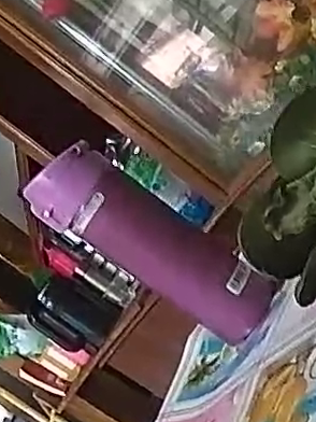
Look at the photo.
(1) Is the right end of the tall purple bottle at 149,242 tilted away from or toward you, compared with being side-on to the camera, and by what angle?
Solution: away from me by 2 degrees
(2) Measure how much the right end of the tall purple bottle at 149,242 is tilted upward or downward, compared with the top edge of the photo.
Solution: downward by 34 degrees
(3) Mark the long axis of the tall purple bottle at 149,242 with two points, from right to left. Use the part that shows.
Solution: 261,319 and 38,165
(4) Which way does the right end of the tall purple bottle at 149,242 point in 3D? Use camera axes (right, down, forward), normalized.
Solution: x=0.82, y=0.57, z=0.02
